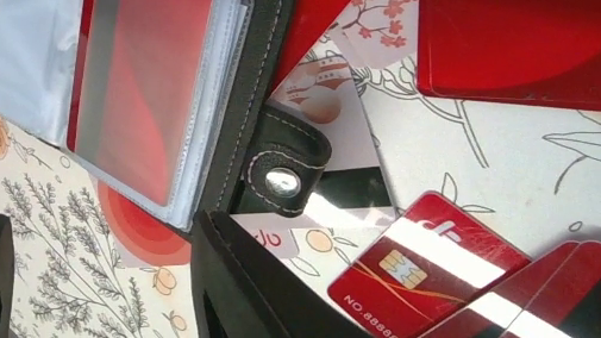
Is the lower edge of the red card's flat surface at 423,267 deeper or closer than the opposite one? deeper
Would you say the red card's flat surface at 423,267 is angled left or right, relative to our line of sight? left
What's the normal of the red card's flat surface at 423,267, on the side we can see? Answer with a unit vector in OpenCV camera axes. (-0.33, 0.37, -0.87)
